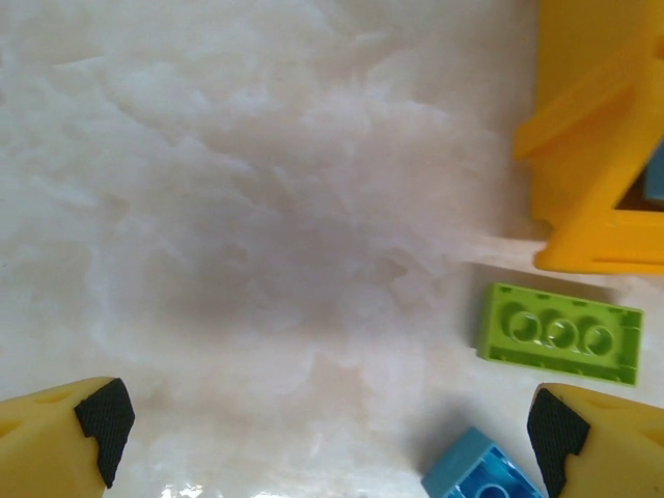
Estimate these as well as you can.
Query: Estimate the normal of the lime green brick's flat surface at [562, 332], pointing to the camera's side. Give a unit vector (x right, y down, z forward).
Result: x=0.09, y=-0.19, z=-0.98
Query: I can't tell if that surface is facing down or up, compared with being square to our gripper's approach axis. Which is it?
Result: Up.
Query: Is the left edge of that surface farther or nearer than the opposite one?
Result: Nearer.
